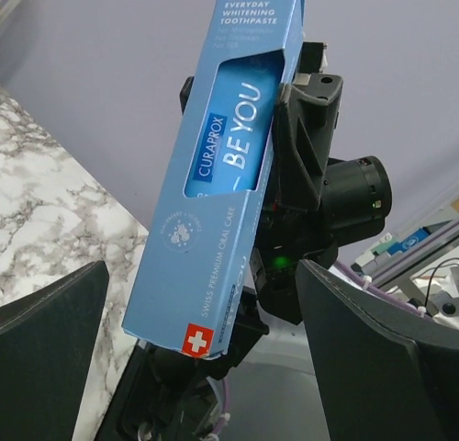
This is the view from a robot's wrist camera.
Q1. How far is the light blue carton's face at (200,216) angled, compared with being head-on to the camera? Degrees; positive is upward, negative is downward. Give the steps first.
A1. Normal (right, down, forward): (-0.24, -0.27, -0.93)
Result: 17

